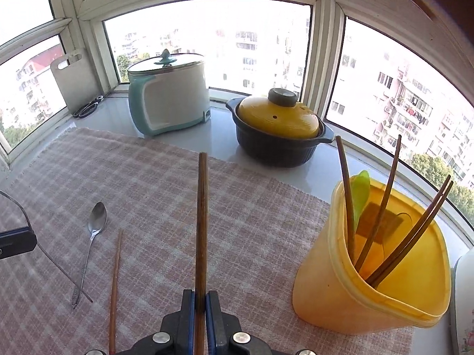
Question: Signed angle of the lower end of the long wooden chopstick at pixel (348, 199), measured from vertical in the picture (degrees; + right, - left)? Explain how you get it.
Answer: Ends: lower (350, 263); upper (337, 135)
Result: 6

